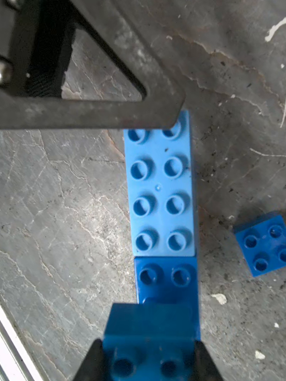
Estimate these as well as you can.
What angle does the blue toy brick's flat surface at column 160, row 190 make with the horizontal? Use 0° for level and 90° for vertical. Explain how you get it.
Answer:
Normal (right, down, forward): x=-0.17, y=0.01, z=-0.99
Up: x=-0.27, y=0.04, z=-0.96
Result: 6 deg
